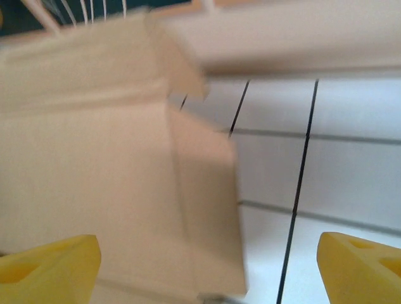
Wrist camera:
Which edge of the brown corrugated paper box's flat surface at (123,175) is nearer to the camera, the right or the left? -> the right edge
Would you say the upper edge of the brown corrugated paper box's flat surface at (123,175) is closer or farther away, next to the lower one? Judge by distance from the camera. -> closer
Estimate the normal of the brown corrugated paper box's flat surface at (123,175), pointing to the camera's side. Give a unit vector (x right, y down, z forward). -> (-0.38, 0.26, -0.89)
